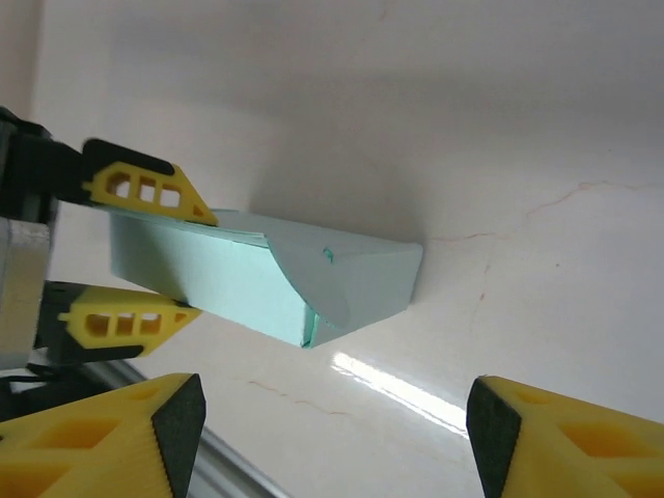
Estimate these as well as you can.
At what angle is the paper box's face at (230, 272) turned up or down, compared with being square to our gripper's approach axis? 17° up
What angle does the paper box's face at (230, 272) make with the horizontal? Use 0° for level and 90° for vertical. 8°
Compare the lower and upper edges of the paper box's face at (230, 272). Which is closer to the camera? upper
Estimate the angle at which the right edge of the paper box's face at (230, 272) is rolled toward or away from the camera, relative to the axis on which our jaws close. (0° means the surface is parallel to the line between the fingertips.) 32° toward
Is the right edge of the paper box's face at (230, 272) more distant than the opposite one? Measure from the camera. no
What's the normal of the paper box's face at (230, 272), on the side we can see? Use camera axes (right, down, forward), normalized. [-0.54, 0.14, -0.83]
